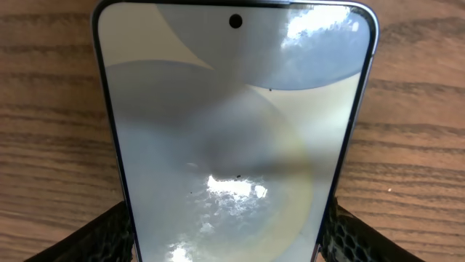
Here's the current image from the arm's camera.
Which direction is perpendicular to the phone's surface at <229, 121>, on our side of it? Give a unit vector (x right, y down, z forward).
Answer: (0.01, 0.39, -0.92)
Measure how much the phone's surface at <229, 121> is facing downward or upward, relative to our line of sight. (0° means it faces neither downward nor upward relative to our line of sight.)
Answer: 21 degrees downward
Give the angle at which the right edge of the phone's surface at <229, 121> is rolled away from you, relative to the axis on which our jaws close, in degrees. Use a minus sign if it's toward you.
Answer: 1
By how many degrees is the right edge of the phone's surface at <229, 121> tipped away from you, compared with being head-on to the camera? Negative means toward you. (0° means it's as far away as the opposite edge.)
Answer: 0
